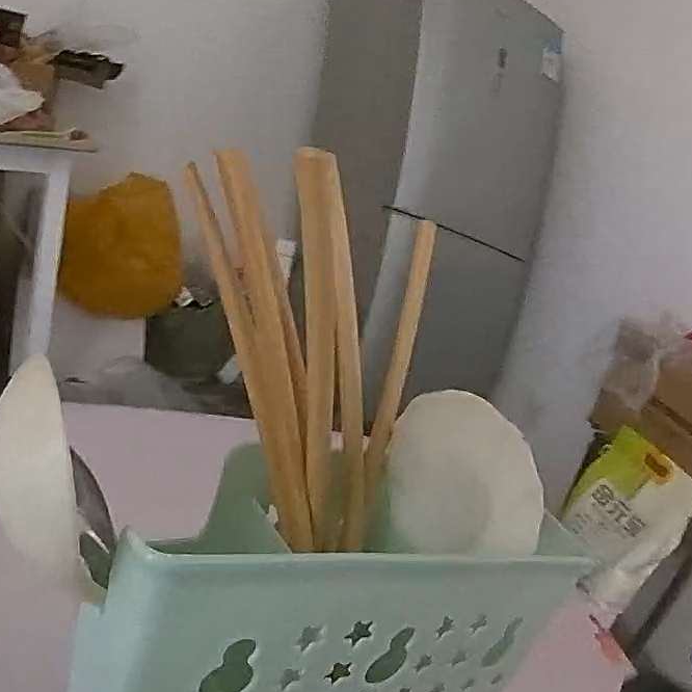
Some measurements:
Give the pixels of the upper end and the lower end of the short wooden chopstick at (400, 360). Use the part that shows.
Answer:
(428, 220) and (361, 499)
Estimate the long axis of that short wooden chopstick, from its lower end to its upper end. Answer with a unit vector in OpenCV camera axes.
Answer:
[0.27, -0.91, 0.31]
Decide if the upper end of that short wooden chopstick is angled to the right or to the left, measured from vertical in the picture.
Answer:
right
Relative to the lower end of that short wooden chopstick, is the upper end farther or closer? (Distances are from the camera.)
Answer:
farther
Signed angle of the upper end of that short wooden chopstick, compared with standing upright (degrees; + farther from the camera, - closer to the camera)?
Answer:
29
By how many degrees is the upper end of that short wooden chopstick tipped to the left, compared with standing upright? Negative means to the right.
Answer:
4
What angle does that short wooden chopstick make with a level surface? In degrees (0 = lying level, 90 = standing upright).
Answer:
61 degrees
